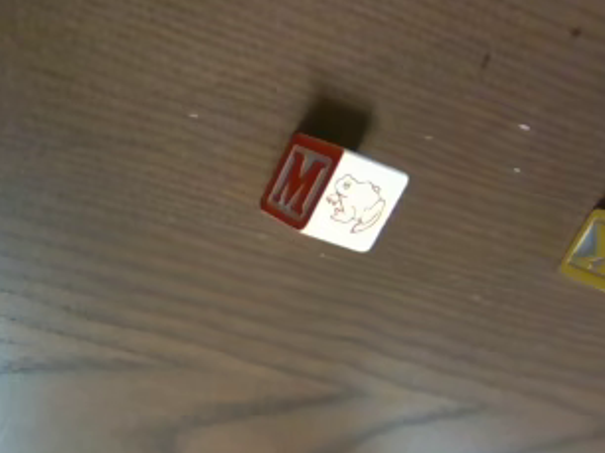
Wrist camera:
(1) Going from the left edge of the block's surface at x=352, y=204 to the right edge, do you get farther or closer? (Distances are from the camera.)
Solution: farther
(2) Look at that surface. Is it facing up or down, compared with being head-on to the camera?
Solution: down
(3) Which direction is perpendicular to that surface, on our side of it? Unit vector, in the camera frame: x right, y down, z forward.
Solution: x=0.54, y=0.35, z=-0.76
